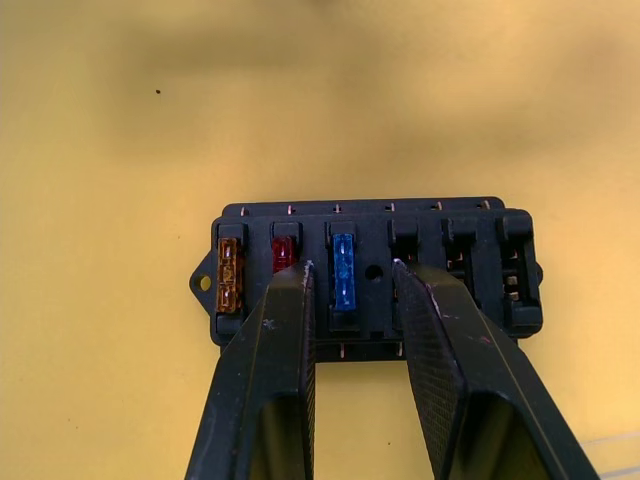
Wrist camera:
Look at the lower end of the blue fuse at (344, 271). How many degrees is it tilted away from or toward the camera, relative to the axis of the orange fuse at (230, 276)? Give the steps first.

Ends: lower (346, 311); upper (342, 233)
Axis, upper to lower (right, down, forward): (0.04, 0.96, -0.28)
Other ends: lower (228, 314); upper (231, 238)
Other axis, upper to lower: (0.00, 0.99, -0.17)
Result: 6 degrees toward the camera

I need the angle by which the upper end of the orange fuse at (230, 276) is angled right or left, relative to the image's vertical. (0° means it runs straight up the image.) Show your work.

Ends: upper (231, 238); lower (228, 314)
Result: 2 degrees right

